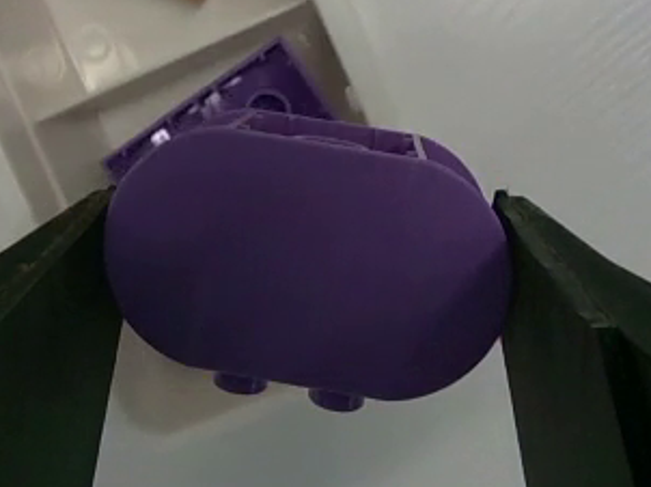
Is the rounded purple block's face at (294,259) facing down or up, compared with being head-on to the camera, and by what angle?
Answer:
17 degrees down
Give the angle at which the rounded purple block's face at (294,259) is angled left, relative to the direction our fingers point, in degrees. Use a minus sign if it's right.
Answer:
5
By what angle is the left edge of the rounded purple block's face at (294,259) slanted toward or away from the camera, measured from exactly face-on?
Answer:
7 degrees away from the camera
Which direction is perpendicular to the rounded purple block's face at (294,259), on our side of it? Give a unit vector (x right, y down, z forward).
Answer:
[-0.09, 0.26, -0.96]
